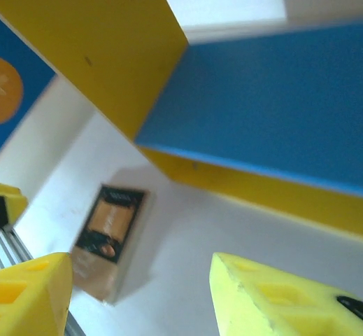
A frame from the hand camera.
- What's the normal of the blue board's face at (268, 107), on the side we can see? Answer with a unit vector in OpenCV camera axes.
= x=-0.44, y=-0.47, z=-0.77
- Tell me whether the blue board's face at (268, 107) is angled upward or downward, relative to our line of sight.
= up
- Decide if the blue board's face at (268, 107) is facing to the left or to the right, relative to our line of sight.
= left
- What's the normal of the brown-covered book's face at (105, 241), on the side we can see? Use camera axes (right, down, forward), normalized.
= x=-0.47, y=-0.48, z=-0.74
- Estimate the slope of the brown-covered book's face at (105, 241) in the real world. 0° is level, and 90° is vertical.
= 2°
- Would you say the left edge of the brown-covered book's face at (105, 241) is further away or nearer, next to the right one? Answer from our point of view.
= further away
